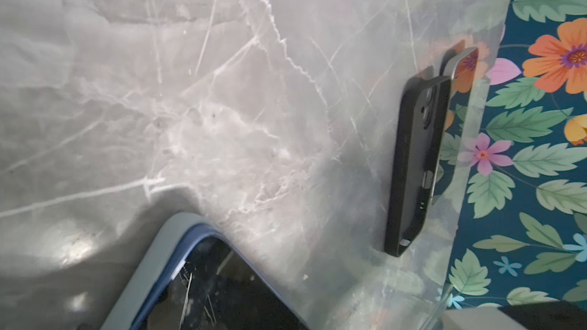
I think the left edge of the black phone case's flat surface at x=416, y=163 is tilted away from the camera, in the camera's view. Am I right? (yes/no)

No.

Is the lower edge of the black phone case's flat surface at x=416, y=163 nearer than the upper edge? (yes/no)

No.

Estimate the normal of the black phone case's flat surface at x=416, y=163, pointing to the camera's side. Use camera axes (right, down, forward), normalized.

x=0.84, y=0.20, z=-0.51

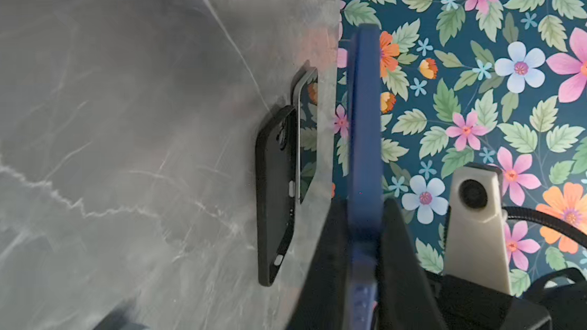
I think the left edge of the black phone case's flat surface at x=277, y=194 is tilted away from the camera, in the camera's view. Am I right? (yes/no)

No.

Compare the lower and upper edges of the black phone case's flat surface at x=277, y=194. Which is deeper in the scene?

The lower edge.

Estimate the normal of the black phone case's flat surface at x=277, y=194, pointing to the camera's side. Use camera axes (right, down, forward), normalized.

x=0.95, y=0.14, z=-0.27

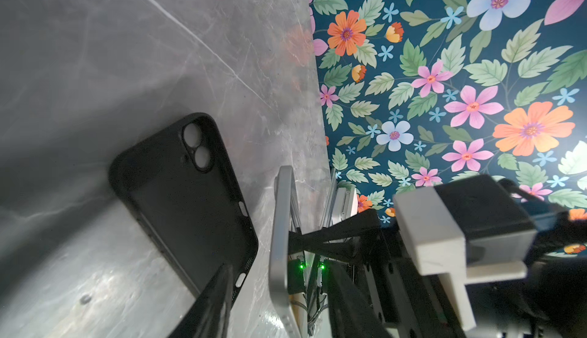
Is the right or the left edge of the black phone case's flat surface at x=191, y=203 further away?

The right edge.

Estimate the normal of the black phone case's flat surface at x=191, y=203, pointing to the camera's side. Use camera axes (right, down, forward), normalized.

x=0.93, y=0.02, z=-0.36

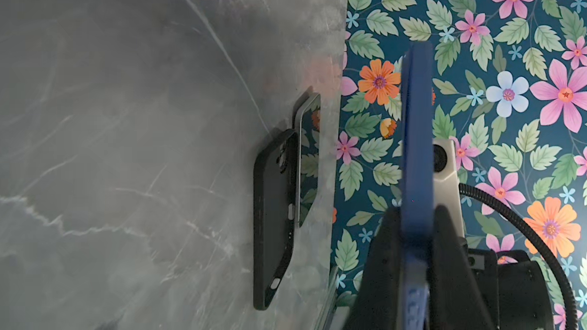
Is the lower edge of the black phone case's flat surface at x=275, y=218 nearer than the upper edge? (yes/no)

No.

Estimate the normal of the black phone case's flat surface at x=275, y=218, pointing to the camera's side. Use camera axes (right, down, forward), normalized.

x=0.95, y=0.15, z=-0.29

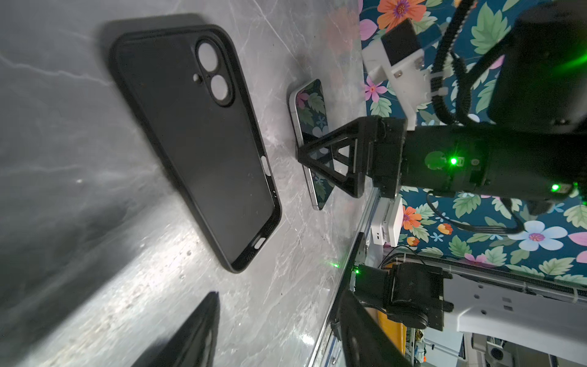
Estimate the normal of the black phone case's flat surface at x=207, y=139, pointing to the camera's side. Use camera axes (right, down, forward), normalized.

x=0.85, y=0.05, z=-0.52

